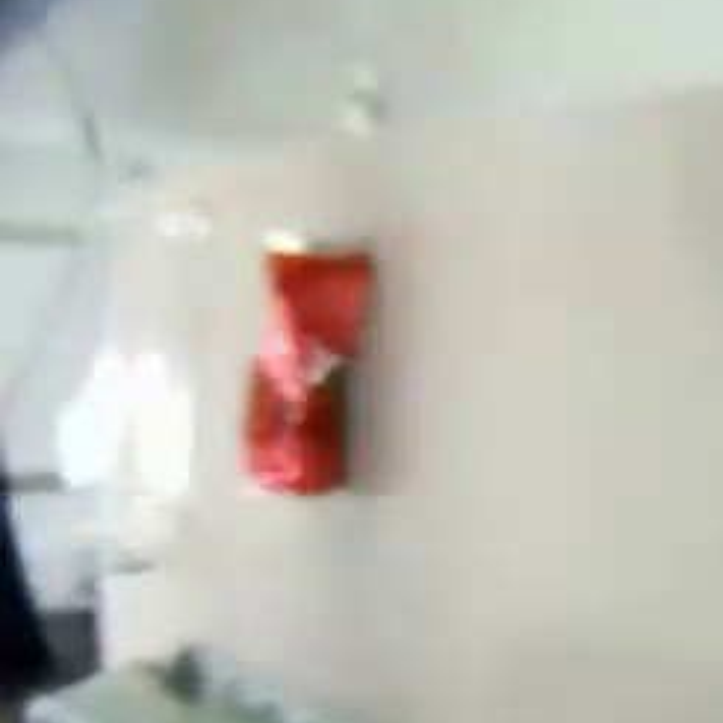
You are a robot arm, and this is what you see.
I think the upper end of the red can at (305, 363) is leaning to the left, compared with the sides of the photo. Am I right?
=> no
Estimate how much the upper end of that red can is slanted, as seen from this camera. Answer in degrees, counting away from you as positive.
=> -5
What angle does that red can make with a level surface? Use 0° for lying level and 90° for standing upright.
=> 4 deg
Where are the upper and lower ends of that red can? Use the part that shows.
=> (331, 236) and (285, 490)
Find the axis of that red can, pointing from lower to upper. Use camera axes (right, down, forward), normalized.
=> [0.18, -0.98, -0.08]
